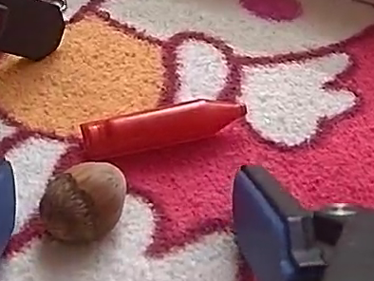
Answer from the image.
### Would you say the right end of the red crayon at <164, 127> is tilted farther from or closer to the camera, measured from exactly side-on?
Farther

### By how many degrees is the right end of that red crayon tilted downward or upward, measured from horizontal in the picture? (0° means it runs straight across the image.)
Up by 13 deg

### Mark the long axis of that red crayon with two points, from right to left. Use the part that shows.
<245, 108> and <82, 146>

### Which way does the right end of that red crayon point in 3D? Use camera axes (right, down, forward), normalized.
[0.94, -0.23, 0.24]

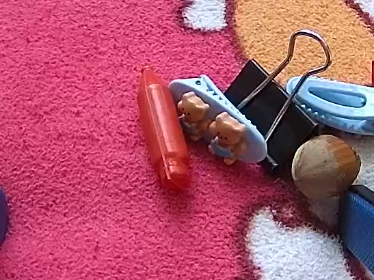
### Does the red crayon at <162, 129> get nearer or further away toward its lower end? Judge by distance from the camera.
Nearer

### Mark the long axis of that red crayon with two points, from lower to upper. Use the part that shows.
<178, 191> and <147, 67>

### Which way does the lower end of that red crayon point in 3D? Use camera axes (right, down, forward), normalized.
[0.23, 0.83, -0.51]

